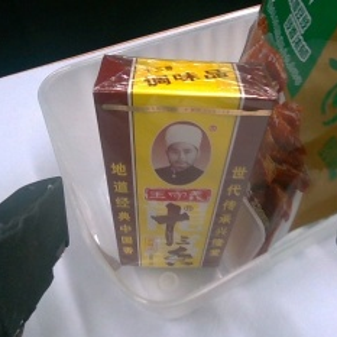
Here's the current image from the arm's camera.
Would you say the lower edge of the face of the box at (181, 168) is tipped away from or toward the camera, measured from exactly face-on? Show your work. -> Normal (right, down, forward): x=0.00, y=0.72, z=-0.70
Result: away
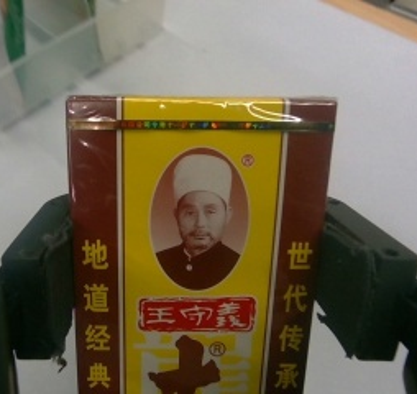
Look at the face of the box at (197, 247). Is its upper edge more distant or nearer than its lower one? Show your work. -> Normal (right, down, forward): x=0.14, y=0.19, z=-0.97
Result: nearer
